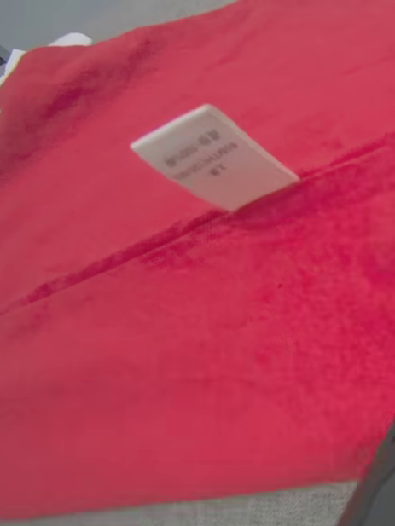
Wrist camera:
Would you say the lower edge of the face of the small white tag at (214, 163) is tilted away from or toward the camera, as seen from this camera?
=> Away from the camera.
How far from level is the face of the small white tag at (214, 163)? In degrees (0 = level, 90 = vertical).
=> 73 degrees.
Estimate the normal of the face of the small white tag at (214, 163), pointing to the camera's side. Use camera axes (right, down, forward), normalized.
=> [0.26, 0.85, -0.46]
